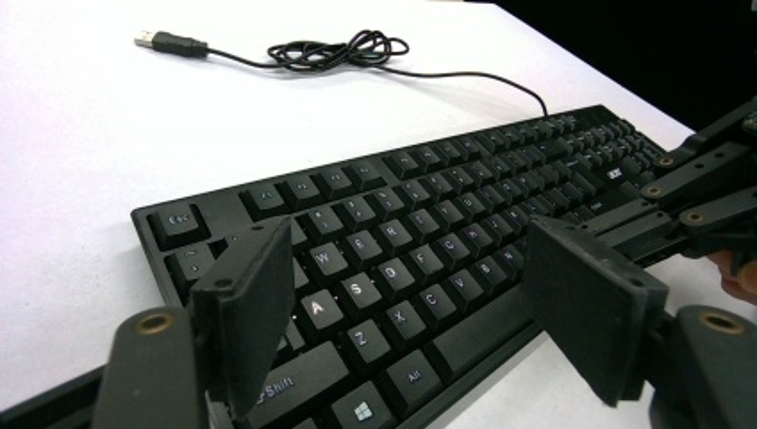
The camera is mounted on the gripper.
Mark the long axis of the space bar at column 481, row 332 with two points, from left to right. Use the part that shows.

column 435, row 367 and column 527, row 297

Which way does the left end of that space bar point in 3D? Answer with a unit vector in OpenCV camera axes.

x=-0.77, y=0.28, z=-0.58

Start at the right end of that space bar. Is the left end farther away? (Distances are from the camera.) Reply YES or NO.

NO

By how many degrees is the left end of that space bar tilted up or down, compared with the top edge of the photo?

Down by 37 deg.

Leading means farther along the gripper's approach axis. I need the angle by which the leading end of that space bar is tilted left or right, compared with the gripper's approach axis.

Right by 50 deg.

